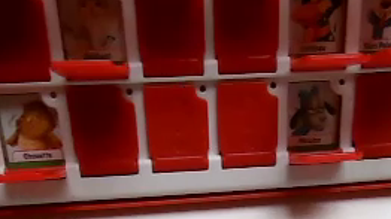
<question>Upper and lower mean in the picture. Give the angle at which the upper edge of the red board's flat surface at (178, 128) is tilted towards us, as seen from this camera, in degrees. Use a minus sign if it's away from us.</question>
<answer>3</answer>
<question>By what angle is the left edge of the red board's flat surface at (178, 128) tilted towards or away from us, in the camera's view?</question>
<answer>Towards by 2°.</answer>
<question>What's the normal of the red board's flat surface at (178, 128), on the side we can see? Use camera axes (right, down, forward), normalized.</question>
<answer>x=0.07, y=0.02, z=-1.00</answer>
